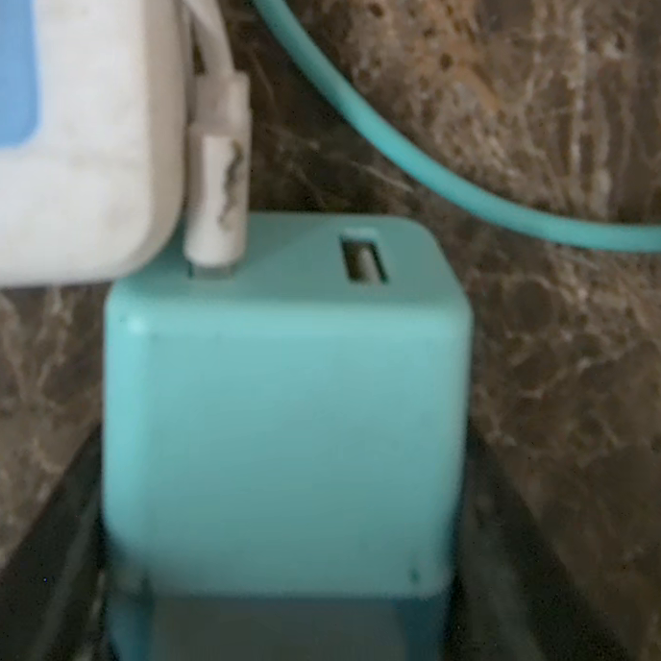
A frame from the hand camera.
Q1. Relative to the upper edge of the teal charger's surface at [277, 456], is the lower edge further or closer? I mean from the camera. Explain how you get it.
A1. Normal (right, down, forward): (0.13, 0.47, -0.87)
Result: Further.

